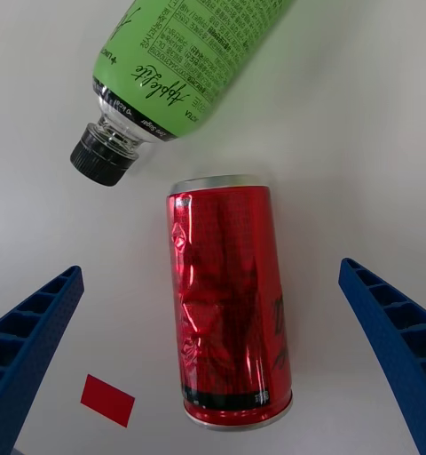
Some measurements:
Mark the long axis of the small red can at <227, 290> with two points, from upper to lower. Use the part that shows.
<216, 176> and <240, 429>
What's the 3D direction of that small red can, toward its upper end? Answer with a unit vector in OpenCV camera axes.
x=-0.09, y=-1.00, z=-0.03
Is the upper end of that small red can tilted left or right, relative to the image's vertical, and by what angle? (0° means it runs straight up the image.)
5° left
